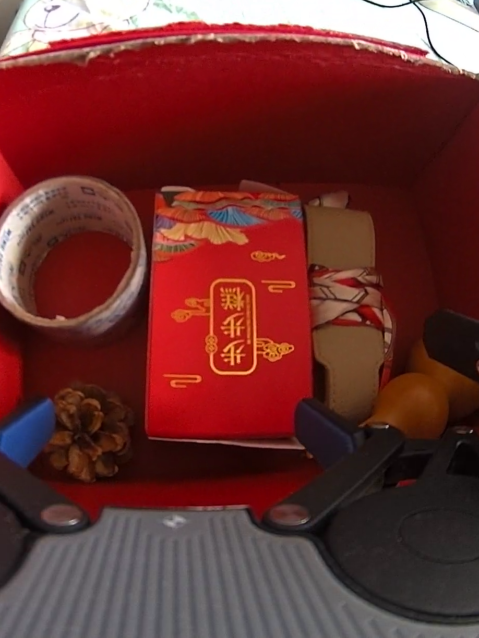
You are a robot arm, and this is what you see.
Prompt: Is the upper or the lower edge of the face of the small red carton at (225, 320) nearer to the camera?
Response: lower

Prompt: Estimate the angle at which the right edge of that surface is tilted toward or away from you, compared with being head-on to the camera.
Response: 7 degrees away

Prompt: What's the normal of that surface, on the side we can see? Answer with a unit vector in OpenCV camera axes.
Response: x=0.15, y=-0.23, z=-0.96

